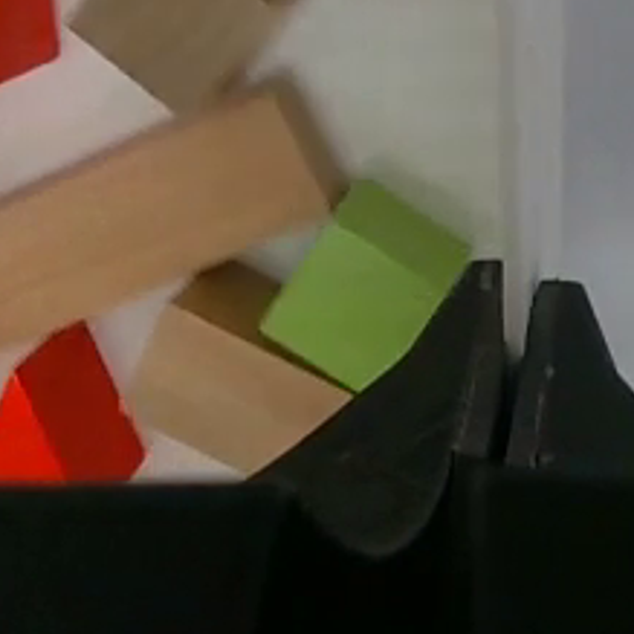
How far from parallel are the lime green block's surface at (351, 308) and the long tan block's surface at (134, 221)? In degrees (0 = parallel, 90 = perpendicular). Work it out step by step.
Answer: Normal (right, down, forward): x=-0.28, y=0.46, z=-0.84
Other normal: x=-0.15, y=0.47, z=-0.87
Result: 8 degrees
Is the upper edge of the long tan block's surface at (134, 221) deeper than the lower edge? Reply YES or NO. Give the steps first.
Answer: Normal (right, down, forward): x=-0.15, y=0.47, z=-0.87
Result: NO
